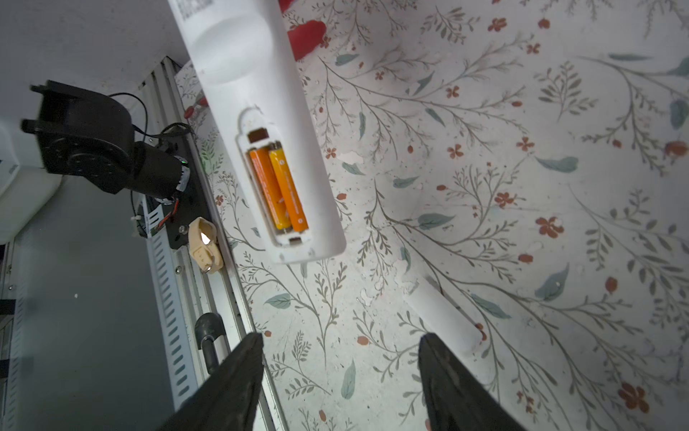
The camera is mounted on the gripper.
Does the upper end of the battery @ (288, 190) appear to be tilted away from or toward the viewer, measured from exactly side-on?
toward
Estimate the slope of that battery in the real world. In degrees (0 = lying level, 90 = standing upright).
37°
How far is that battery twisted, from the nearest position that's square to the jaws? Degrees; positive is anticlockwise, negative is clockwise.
17
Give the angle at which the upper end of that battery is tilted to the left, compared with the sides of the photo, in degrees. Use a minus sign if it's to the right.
19
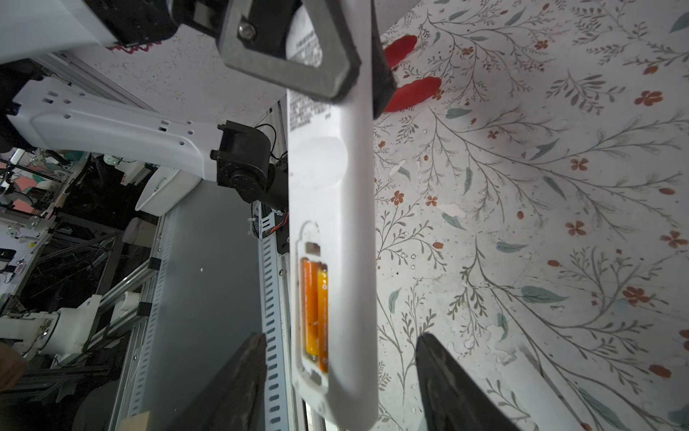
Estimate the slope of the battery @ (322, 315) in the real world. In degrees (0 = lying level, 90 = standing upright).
24°
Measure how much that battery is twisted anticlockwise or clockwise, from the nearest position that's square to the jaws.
0°
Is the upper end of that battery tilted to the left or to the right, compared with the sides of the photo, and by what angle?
1° left
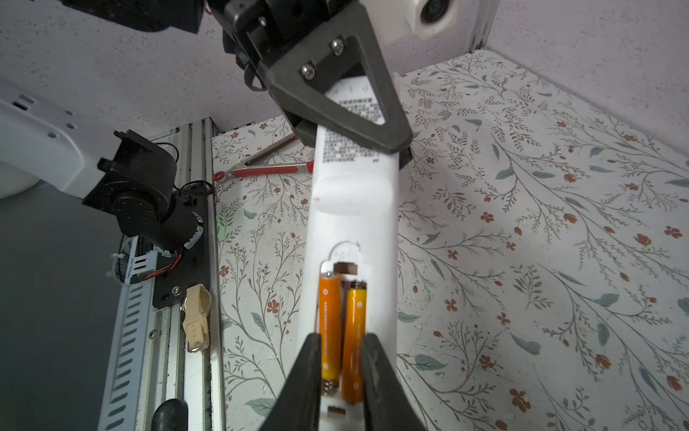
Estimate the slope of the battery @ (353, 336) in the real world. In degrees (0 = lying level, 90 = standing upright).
17°
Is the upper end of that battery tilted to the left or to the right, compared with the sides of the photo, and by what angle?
3° right
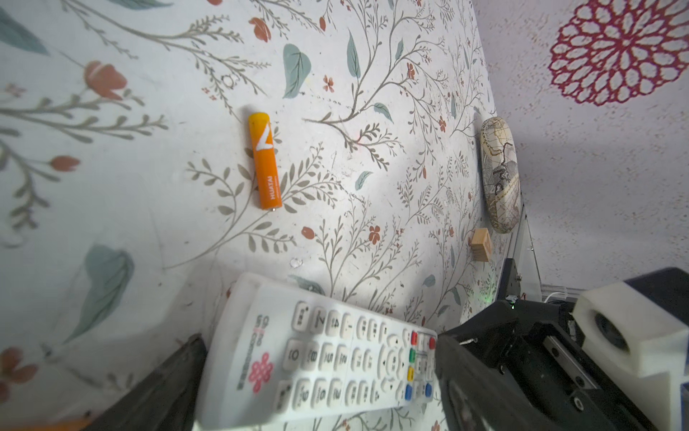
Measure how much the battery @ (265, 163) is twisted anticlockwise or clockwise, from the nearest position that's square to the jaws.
7° anticlockwise
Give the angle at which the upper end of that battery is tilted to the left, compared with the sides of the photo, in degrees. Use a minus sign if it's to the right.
8
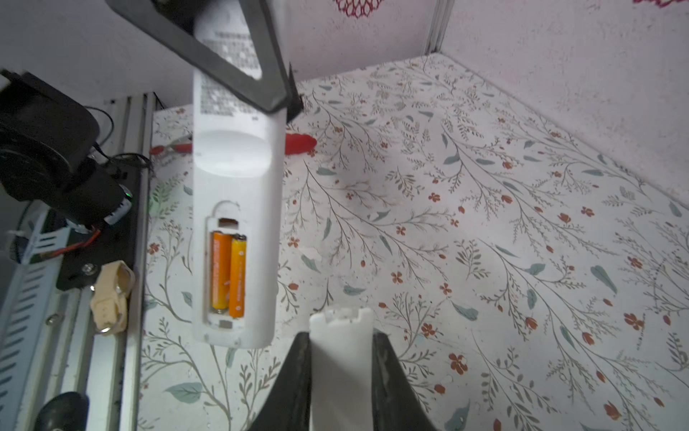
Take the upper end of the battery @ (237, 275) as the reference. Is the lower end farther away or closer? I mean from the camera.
farther away
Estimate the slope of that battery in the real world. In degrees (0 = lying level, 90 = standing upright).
44°
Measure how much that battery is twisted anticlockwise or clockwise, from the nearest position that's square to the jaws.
6° clockwise
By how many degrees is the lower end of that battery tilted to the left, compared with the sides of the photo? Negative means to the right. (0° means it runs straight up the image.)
3
